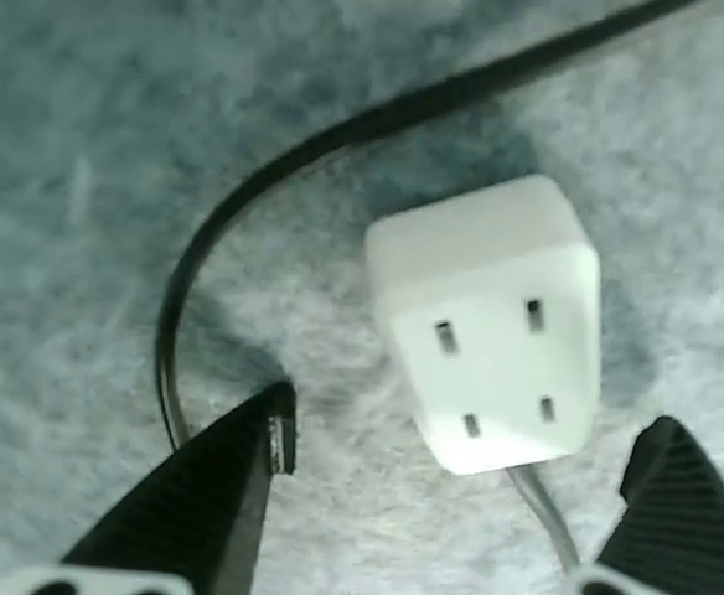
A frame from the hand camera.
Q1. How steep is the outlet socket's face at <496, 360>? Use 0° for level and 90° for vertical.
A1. 1 degree

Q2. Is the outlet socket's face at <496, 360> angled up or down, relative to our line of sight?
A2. down

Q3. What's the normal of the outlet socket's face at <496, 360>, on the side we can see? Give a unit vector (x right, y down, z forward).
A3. x=0.00, y=0.62, z=-0.78

